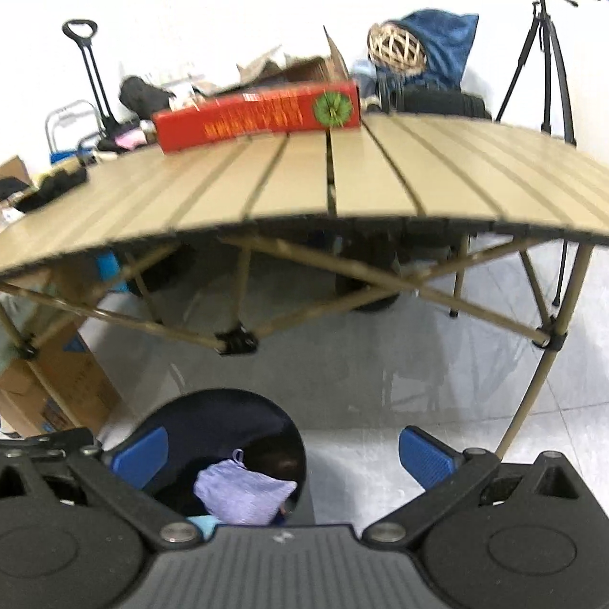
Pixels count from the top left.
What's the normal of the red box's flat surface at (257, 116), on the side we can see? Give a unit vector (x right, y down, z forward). x=-0.10, y=0.64, z=-0.76
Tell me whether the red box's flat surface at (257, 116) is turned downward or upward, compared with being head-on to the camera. Down
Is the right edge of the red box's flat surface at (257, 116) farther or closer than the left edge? Closer
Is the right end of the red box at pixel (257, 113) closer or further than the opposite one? Closer
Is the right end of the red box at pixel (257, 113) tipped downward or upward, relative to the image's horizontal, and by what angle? Up by 9°
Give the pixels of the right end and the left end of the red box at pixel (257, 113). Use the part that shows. (359, 103) and (156, 136)
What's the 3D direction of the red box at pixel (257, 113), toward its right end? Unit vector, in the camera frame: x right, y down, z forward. x=0.99, y=-0.03, z=-0.16
